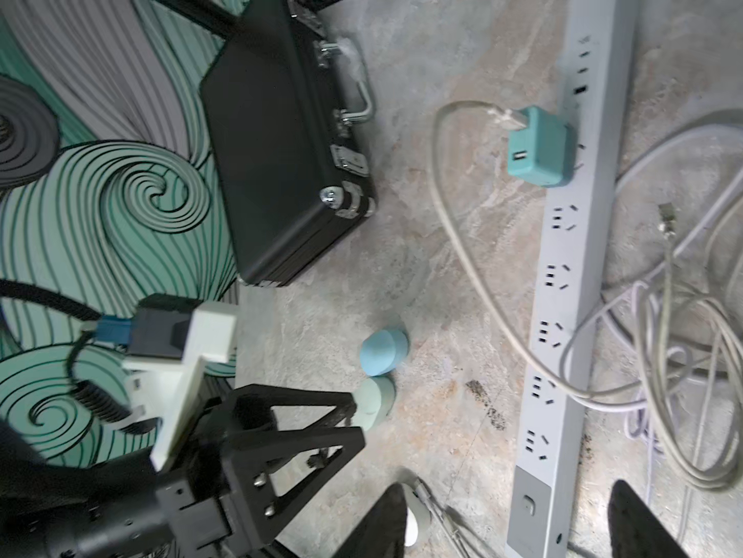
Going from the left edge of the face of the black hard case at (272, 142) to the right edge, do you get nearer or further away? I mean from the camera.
Nearer.
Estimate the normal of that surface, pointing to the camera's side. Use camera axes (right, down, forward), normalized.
(-0.75, -0.05, -0.66)
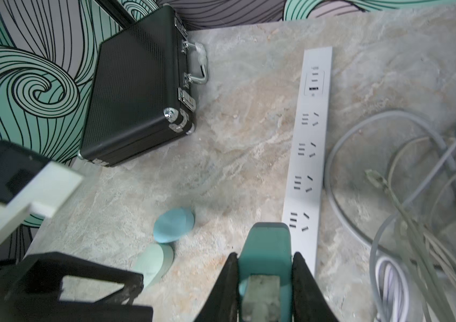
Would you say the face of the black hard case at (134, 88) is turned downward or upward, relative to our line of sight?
Up.
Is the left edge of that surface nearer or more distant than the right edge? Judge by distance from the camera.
More distant.
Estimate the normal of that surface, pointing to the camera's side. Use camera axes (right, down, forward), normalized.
(-0.44, -0.32, -0.84)
